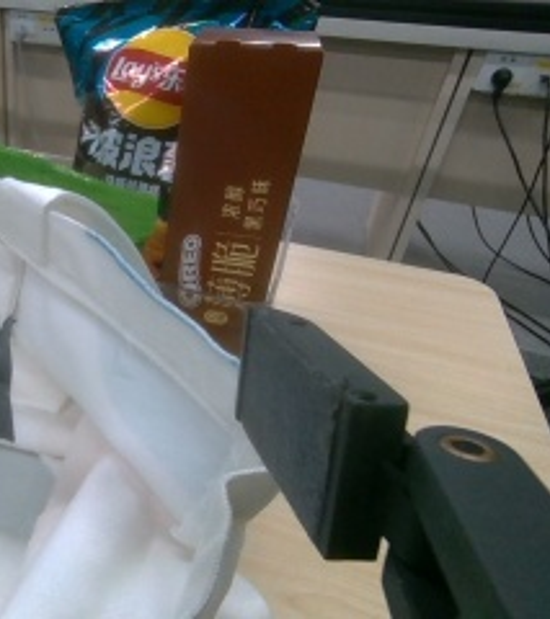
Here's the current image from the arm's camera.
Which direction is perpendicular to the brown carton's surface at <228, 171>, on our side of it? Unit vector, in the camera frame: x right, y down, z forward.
(0.01, 0.53, -0.85)
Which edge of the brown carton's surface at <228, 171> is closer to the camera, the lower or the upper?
upper
